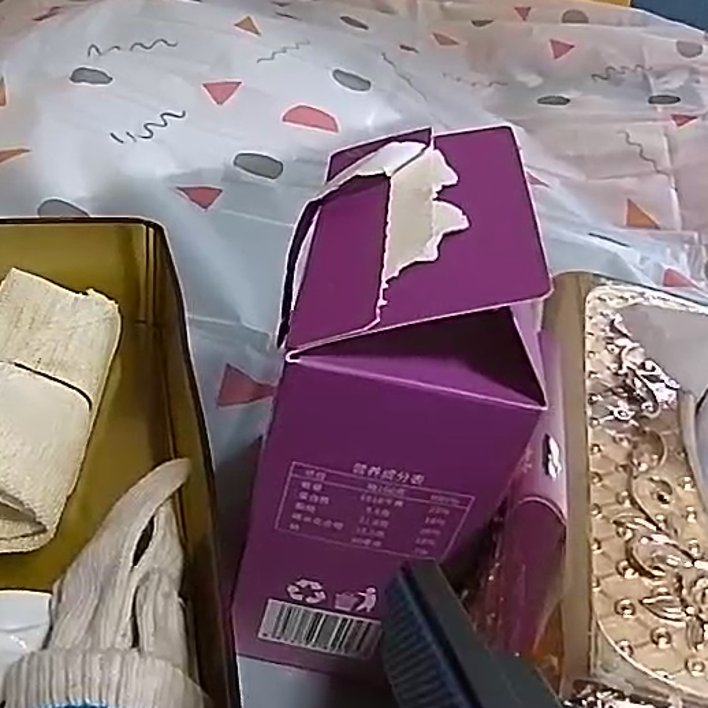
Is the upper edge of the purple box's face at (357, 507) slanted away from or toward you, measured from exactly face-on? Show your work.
Normal (right, down, forward): x=-0.03, y=0.59, z=-0.81
Result: Toward.
